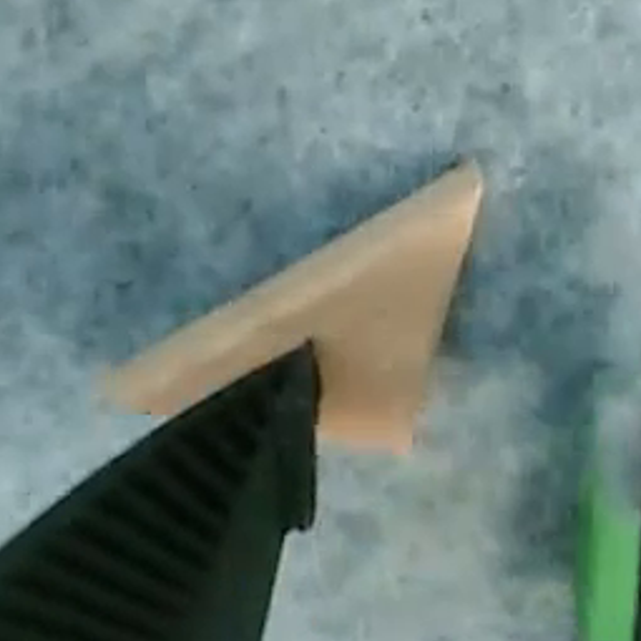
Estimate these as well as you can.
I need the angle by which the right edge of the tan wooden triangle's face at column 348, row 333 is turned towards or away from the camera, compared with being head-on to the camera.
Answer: Towards by 3°.
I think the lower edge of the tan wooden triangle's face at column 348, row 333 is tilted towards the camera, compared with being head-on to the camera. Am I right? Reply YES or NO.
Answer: NO
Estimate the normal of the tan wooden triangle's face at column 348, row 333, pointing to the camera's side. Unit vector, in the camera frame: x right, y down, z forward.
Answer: x=-0.07, y=0.62, z=-0.78
